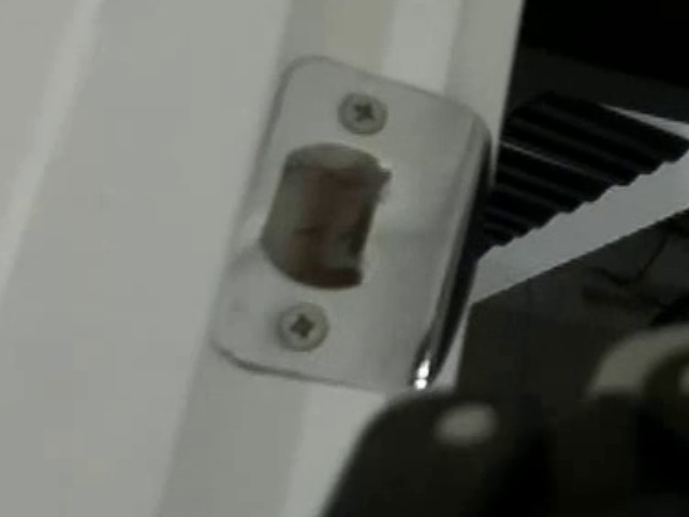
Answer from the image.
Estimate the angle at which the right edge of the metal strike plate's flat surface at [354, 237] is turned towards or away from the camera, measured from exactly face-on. away from the camera by 21 deg
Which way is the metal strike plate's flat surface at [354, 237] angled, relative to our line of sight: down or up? up
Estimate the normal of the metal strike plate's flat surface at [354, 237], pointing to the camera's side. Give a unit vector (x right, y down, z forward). x=0.35, y=-0.18, z=-0.92
